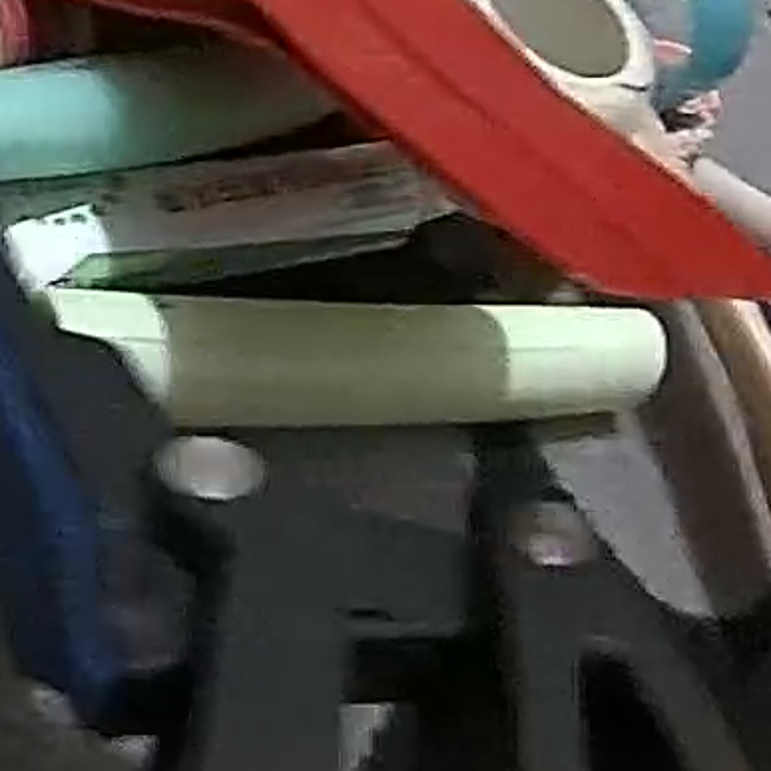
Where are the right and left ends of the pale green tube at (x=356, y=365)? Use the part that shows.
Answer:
(x=665, y=365) and (x=42, y=344)
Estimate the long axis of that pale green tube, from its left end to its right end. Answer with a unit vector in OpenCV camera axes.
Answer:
[0.78, 0.05, 0.63]
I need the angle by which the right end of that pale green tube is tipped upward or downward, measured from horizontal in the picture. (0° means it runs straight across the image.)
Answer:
Down by 2 degrees
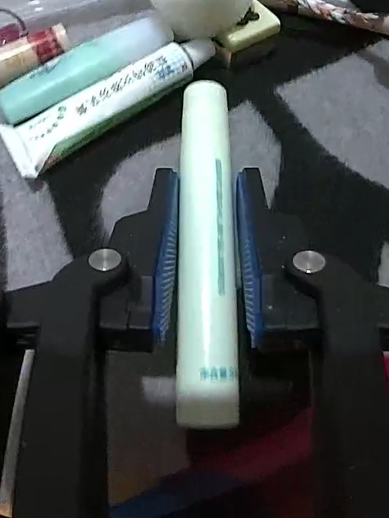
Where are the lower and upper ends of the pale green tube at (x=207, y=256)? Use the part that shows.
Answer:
(x=209, y=429) and (x=206, y=80)
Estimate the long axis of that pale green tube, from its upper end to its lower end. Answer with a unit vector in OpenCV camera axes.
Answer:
[-0.01, 0.95, -0.32]
